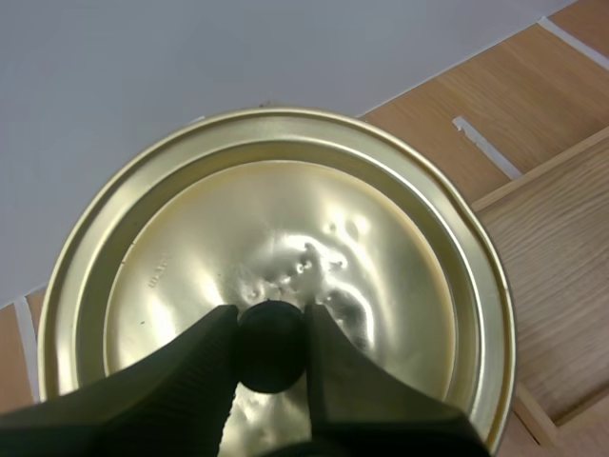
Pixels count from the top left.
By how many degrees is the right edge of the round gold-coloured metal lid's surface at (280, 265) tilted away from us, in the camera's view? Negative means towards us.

-5

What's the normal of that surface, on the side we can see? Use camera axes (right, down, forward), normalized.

(-0.02, -0.14, -0.99)

